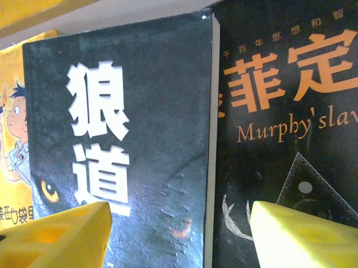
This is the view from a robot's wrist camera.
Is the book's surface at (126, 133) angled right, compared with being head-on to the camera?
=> no
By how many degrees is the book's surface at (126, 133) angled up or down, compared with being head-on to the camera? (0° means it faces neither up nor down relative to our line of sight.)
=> 11 degrees down
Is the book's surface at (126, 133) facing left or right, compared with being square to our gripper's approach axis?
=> left
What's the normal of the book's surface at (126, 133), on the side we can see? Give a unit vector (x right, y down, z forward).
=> x=-0.43, y=0.14, z=-0.89
